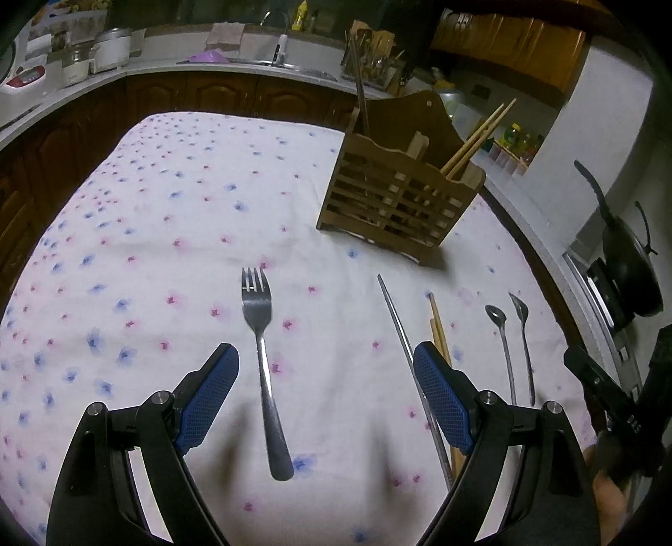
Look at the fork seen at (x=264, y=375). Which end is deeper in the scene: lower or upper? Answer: The upper end.
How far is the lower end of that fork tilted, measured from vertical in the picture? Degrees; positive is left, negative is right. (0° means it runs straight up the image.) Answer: -8
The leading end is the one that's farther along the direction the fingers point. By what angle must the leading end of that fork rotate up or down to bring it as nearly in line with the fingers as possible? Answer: Turn it 38° down.
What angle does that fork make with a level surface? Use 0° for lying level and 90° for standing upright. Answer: 0°.
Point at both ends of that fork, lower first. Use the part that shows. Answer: (x=283, y=481) and (x=254, y=267)
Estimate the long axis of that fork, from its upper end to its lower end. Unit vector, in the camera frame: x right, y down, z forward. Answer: (0.23, 0.78, -0.57)
